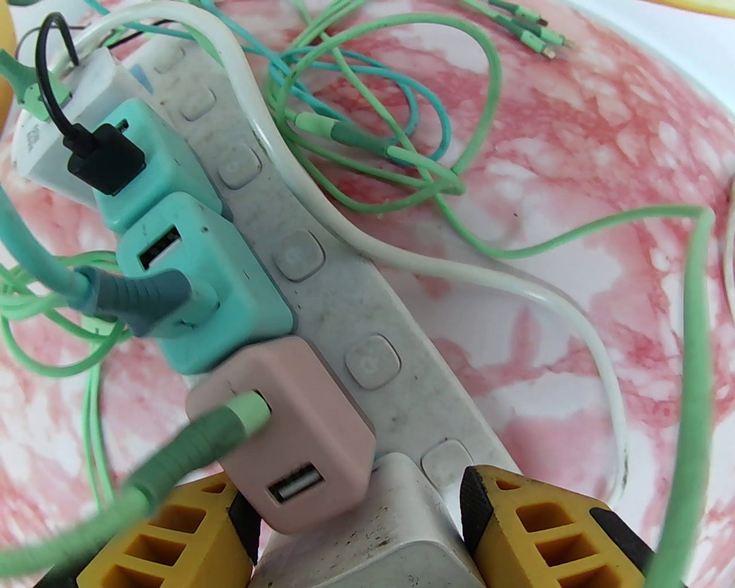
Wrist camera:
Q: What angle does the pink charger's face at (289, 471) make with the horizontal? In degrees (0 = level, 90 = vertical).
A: 9°.
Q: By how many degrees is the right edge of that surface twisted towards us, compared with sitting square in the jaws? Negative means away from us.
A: -1
